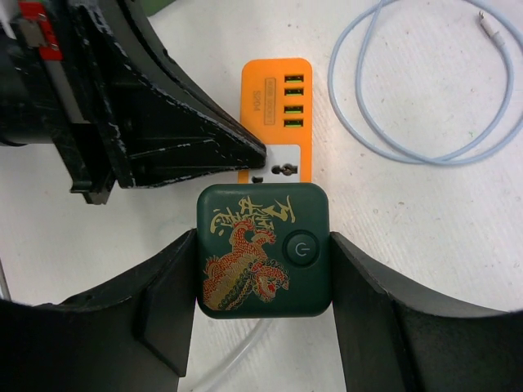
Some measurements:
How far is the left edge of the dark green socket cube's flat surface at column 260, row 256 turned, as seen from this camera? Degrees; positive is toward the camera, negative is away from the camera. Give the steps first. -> Normal (right, down, forward): (-0.01, -0.13, -0.99)
Result: -1
